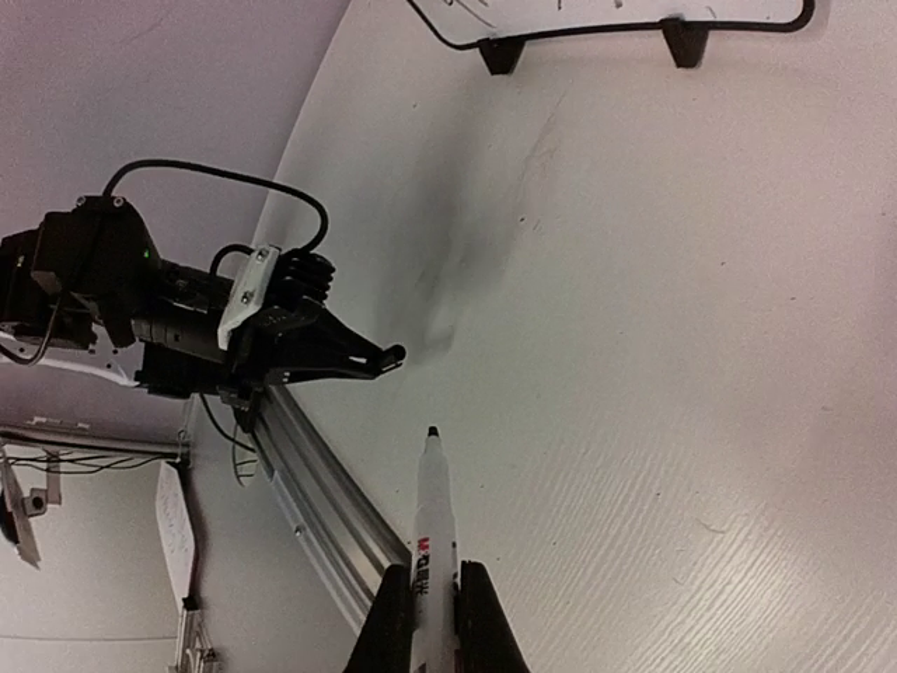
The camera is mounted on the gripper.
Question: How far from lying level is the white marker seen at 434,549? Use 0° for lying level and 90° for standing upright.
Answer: 34 degrees

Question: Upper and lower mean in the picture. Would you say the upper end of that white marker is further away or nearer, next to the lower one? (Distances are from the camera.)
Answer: further away

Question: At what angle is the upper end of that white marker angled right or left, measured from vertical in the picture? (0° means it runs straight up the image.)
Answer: 0 degrees

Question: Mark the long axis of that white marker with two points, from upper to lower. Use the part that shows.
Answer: 435,426 and 433,672

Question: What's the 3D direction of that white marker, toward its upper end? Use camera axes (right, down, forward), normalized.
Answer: (-0.02, -0.36, 0.93)

